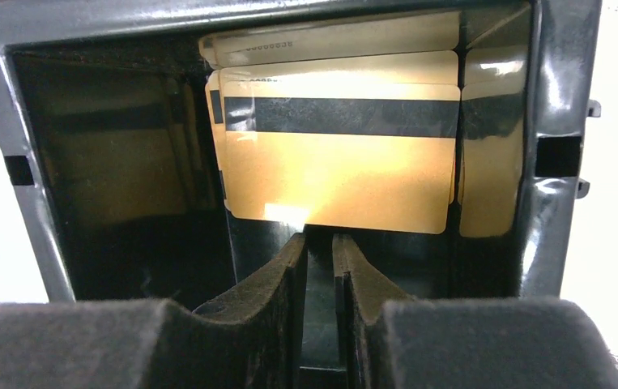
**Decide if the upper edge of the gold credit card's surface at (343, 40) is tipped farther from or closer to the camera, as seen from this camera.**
Closer.

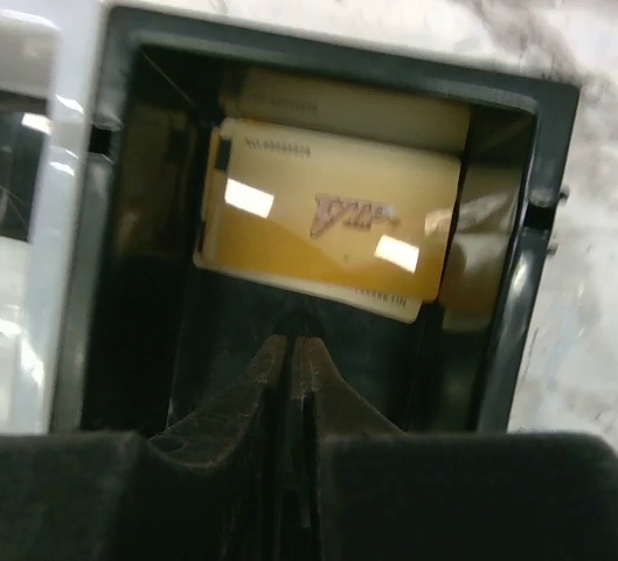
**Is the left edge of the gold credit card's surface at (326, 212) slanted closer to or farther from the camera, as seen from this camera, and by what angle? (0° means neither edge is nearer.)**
Farther by 2°.

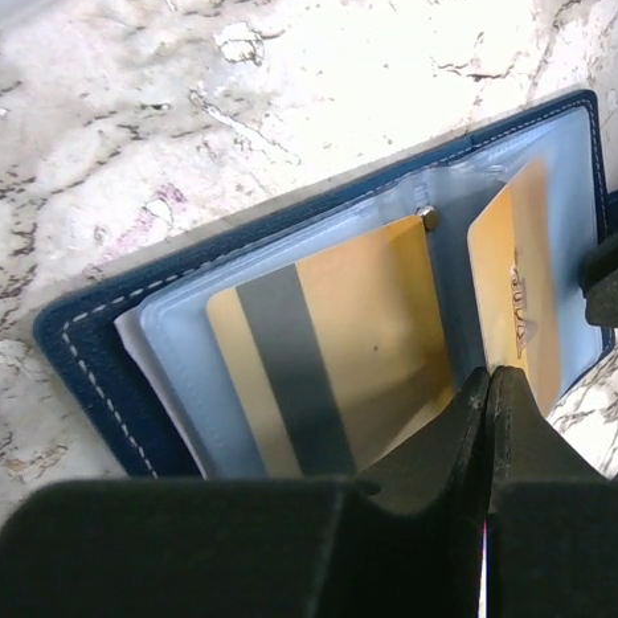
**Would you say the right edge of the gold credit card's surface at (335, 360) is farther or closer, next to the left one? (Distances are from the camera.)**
Farther.

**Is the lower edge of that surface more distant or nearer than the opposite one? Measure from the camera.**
More distant.

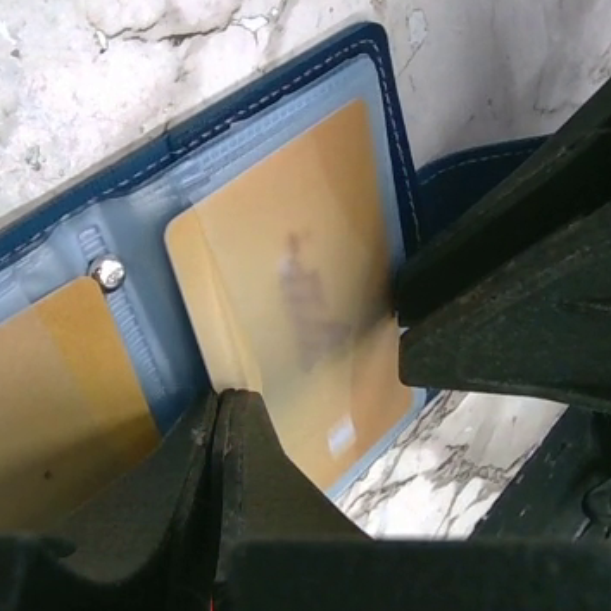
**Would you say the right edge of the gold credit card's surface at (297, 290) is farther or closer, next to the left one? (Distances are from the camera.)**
Farther.

